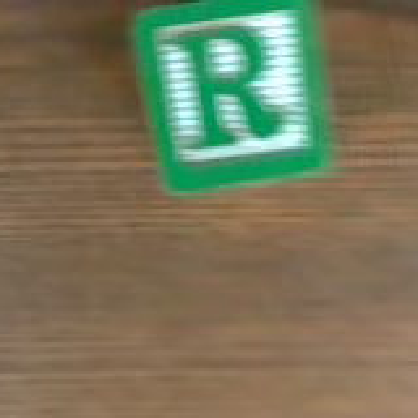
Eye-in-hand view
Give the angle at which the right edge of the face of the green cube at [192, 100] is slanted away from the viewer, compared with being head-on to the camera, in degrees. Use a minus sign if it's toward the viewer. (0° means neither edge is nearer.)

1

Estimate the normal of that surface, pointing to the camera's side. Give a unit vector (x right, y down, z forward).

(0.03, 0.18, -0.98)

